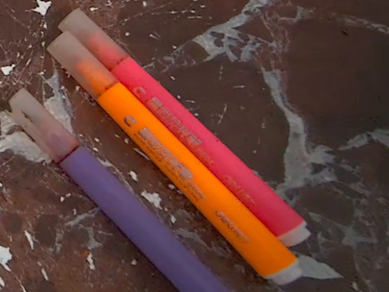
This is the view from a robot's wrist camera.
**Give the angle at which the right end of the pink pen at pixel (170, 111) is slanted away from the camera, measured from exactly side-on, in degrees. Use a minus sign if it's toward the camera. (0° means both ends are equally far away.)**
0

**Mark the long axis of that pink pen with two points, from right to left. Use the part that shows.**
(303, 240) and (69, 14)

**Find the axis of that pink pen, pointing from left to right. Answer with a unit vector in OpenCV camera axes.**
(0.65, 0.76, 0.05)

